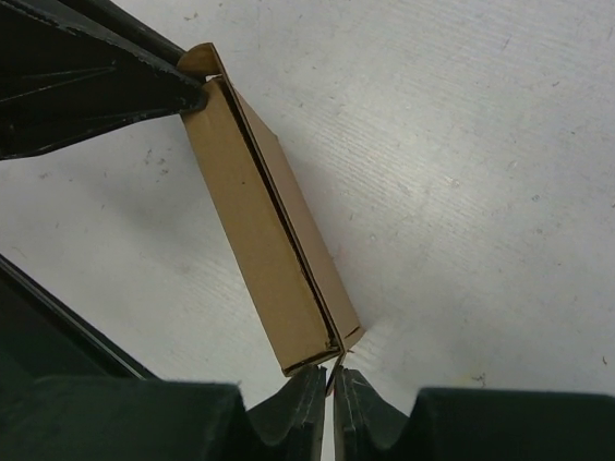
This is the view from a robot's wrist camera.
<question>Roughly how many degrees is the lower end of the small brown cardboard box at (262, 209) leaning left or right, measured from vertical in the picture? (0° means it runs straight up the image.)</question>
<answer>24° right</answer>
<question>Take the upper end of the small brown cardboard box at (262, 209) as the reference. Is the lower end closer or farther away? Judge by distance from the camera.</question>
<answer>closer</answer>
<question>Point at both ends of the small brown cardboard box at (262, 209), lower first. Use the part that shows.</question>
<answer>(330, 363) and (192, 47)</answer>
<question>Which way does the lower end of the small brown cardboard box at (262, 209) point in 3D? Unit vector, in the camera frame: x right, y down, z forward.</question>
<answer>x=0.41, y=0.90, z=-0.12</answer>
